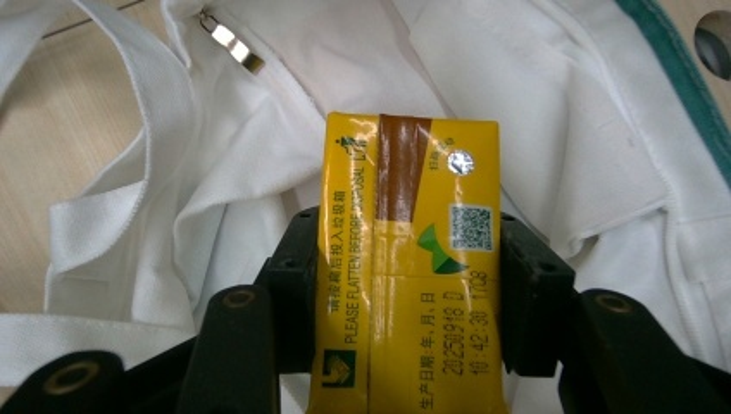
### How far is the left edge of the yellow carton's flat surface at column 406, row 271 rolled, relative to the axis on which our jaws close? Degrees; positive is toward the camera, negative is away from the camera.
-1

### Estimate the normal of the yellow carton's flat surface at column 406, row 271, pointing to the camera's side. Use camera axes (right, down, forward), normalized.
x=-0.02, y=-0.17, z=-0.98

